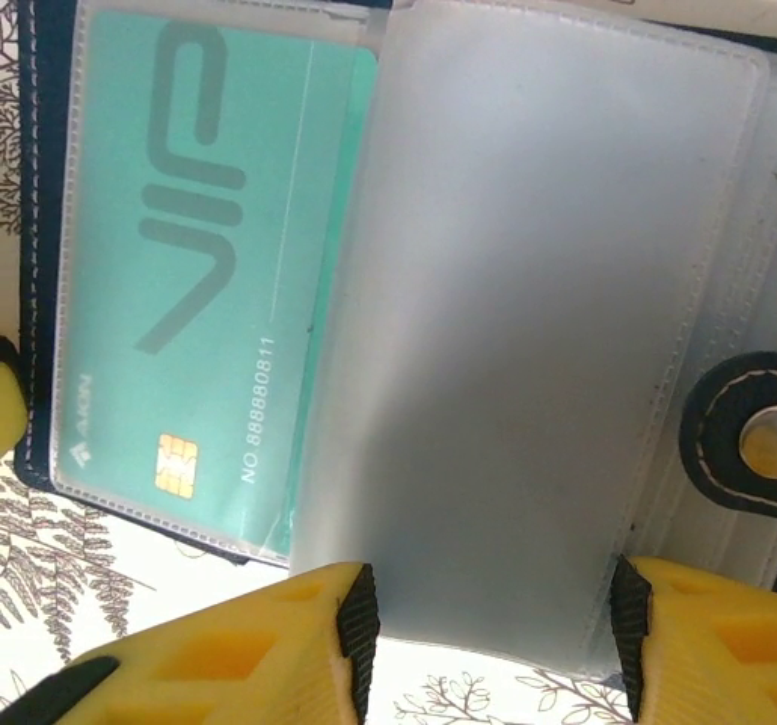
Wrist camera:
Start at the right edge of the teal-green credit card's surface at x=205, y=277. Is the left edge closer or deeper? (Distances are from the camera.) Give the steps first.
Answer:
Normal (right, down, forward): [-0.39, 0.13, -0.91]
Result: Deeper.
